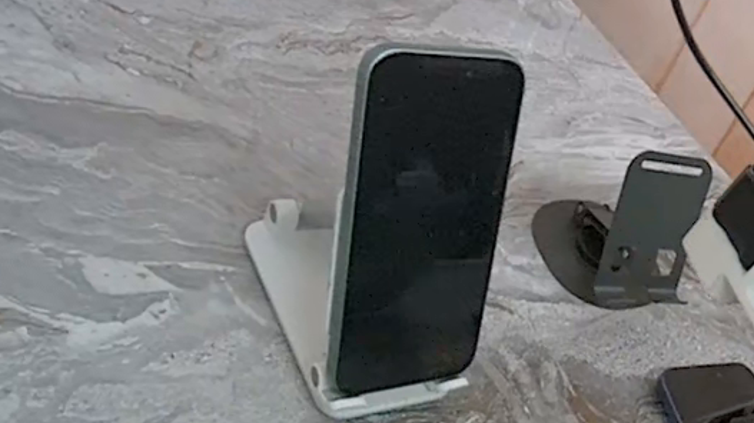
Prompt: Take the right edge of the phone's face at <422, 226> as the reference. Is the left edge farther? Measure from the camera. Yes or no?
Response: No

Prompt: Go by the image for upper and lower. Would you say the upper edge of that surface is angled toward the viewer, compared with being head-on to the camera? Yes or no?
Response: Yes

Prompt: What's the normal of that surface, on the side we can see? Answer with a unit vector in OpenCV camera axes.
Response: (0.44, 0.43, -0.79)

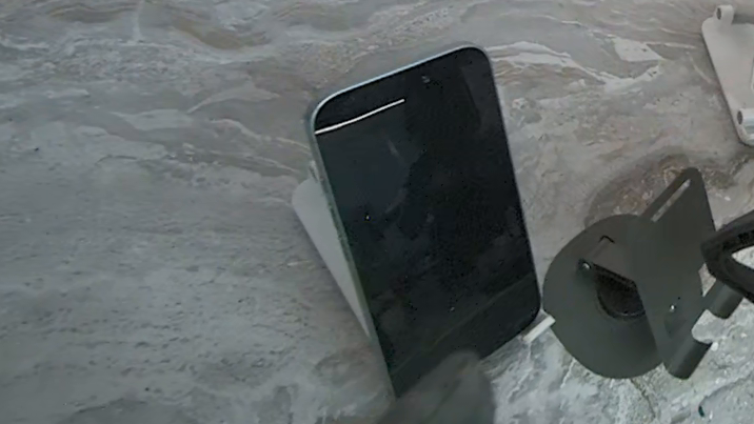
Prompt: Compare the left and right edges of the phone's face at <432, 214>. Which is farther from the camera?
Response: Right

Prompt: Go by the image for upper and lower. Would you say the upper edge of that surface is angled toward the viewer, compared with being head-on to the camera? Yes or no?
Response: Yes

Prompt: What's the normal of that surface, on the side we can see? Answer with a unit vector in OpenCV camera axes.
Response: (0.37, 0.35, -0.86)

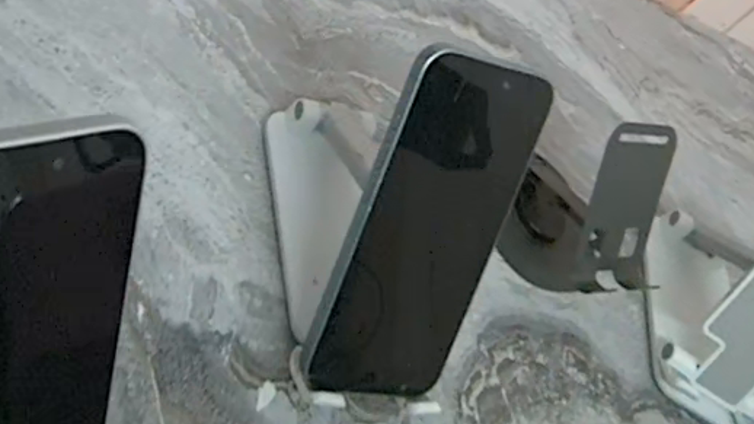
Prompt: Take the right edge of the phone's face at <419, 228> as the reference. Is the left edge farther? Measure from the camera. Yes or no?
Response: No

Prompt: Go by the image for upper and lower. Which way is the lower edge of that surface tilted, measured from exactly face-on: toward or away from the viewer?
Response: Away

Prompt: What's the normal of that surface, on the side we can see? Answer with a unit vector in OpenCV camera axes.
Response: (0.46, 0.50, -0.73)

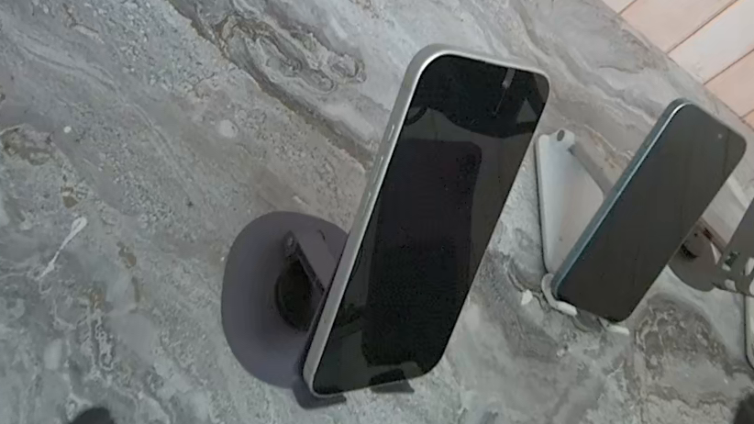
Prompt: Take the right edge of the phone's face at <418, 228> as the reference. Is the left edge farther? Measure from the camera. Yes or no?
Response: No

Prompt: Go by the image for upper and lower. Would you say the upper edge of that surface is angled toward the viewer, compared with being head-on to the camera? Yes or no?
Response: Yes

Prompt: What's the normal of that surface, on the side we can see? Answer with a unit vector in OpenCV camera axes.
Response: (0.48, 0.54, -0.69)

